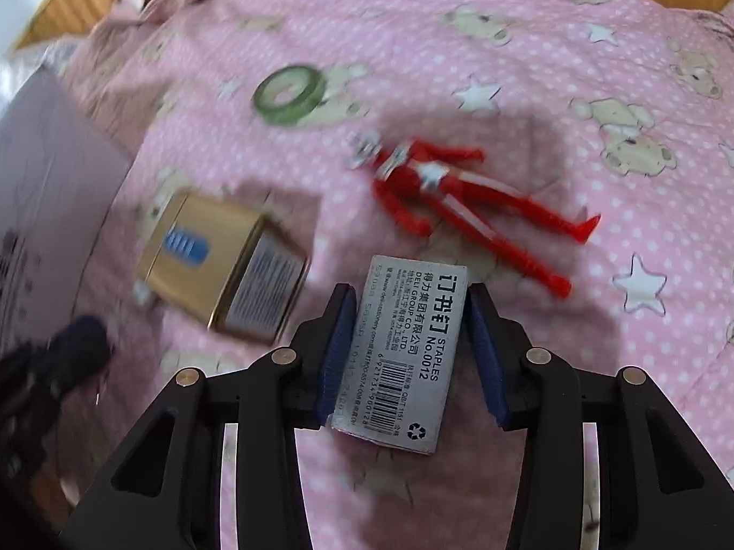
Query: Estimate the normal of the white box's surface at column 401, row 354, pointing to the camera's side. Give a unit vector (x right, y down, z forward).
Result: (-0.27, -0.28, -0.92)
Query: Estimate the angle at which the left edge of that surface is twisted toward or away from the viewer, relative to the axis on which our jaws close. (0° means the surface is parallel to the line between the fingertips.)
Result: Away from the viewer by 9°
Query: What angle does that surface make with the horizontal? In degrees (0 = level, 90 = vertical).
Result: 2°
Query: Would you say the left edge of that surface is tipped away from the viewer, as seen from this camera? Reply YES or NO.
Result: YES
